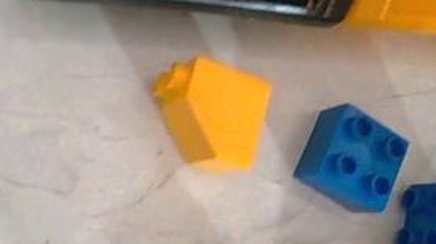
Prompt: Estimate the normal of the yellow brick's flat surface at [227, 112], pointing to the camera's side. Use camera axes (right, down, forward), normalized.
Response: (0.35, -0.13, -0.93)

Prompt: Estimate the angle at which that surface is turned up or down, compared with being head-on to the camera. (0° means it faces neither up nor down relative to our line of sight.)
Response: 9 degrees up

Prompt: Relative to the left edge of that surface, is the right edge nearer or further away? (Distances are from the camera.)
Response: Further away

